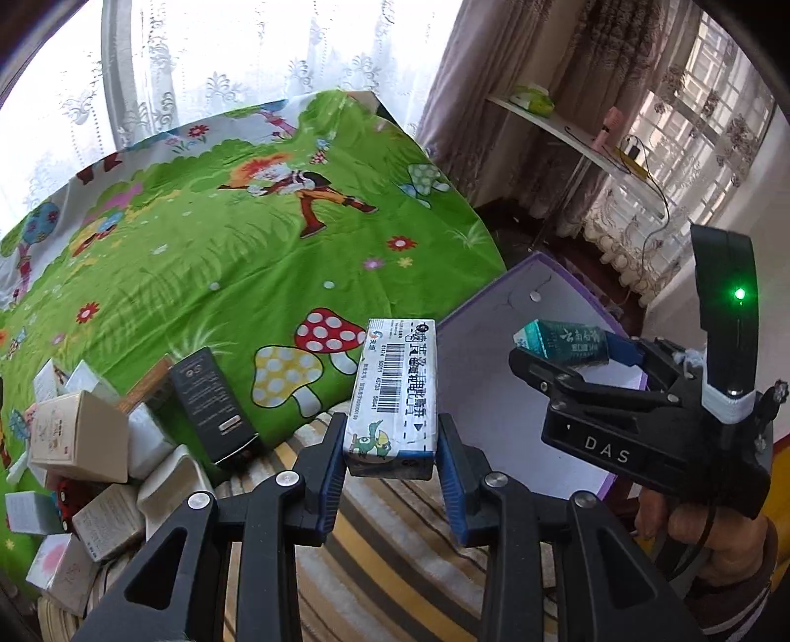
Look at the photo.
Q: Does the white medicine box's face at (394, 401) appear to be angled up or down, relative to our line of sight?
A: up
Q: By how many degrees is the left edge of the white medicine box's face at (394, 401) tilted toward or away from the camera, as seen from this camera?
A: away by 2 degrees
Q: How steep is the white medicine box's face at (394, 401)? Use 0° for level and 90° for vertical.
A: 16 degrees
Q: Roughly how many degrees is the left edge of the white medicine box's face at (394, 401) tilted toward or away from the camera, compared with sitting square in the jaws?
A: away by 3 degrees
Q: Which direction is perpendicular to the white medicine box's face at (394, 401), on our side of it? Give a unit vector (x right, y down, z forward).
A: x=-0.03, y=-0.73, z=-0.68
